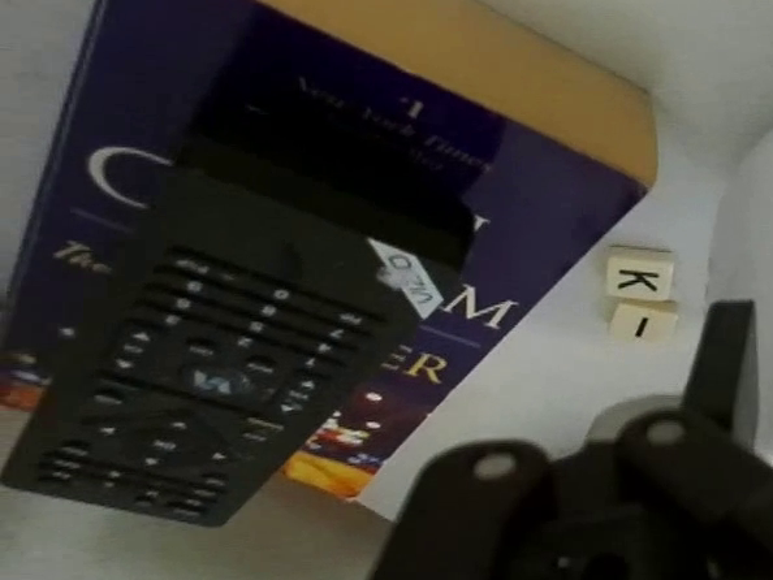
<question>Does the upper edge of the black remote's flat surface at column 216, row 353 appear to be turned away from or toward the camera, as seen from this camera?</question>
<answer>toward</answer>
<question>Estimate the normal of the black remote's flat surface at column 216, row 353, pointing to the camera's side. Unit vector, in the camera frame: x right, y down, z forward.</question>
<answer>[-0.21, 0.80, -0.56]</answer>
